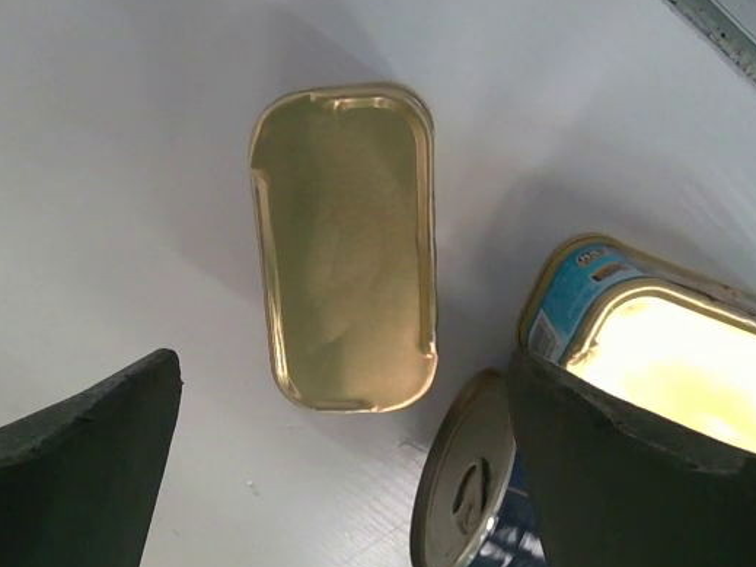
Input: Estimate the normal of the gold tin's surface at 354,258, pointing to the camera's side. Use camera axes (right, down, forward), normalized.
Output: x=-0.04, y=0.28, z=-0.96
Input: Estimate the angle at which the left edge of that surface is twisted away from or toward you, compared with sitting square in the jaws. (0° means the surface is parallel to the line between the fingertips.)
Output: away by 5 degrees
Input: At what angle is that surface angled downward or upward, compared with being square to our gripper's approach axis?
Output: up by 34 degrees
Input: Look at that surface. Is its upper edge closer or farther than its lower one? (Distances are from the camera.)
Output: closer
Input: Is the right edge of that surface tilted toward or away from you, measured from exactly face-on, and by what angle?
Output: toward by 4 degrees
